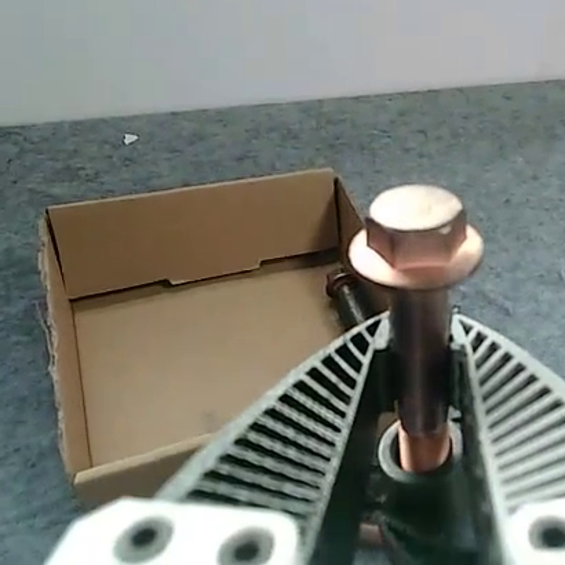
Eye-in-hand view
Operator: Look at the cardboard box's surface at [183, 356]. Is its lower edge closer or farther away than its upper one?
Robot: closer
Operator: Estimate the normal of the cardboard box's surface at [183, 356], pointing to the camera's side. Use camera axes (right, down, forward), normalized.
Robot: [0.02, -0.69, -0.72]
